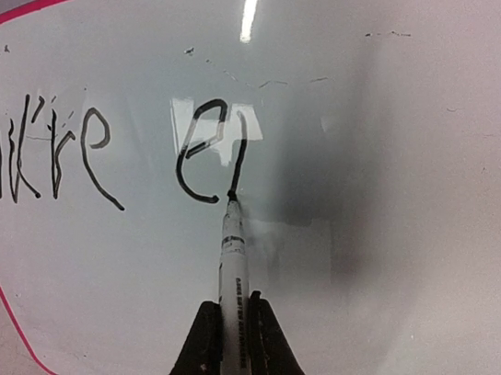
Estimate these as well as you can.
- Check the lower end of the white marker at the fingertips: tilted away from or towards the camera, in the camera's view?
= towards the camera
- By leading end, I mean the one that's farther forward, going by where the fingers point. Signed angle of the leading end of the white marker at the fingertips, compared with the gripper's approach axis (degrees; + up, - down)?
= -5
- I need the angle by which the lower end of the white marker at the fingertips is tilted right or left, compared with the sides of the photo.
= right by 1°
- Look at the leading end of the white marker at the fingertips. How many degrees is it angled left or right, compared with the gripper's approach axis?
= left by 1°
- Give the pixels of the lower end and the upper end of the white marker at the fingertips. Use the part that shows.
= [235, 374] and [231, 192]
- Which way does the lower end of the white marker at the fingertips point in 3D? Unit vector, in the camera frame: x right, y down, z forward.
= x=0.06, y=0.46, z=-0.89
